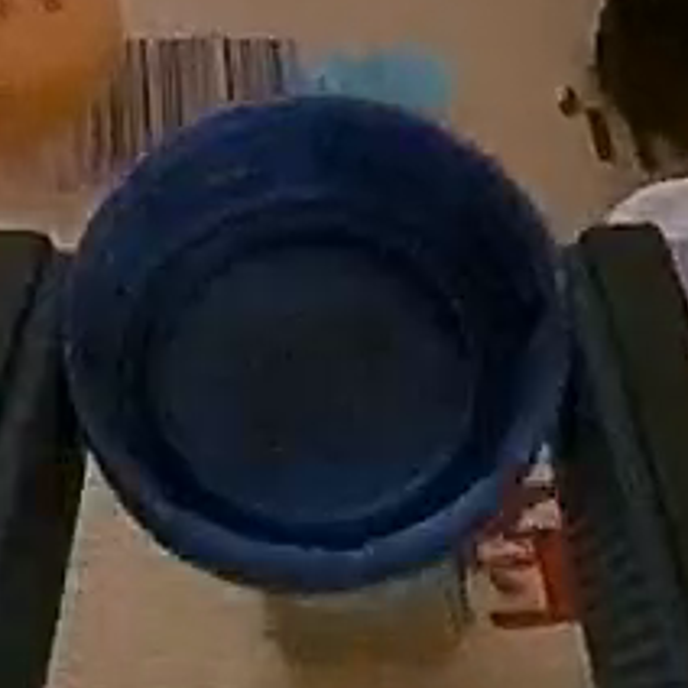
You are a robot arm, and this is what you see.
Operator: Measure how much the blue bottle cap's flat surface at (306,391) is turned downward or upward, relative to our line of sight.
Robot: up by 12 deg
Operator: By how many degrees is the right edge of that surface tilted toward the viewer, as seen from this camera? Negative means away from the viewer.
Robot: -5
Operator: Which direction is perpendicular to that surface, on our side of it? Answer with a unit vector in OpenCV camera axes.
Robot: x=0.10, y=-0.22, z=-0.97
